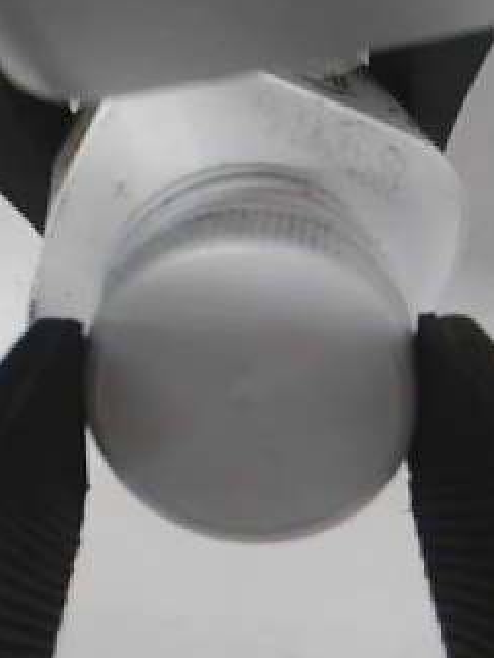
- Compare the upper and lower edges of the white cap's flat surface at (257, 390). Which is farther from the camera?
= the lower edge
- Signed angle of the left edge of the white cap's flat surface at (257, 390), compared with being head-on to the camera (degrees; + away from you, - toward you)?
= 3
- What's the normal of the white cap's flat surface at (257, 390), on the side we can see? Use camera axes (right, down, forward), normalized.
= [-0.05, 0.34, -0.94]
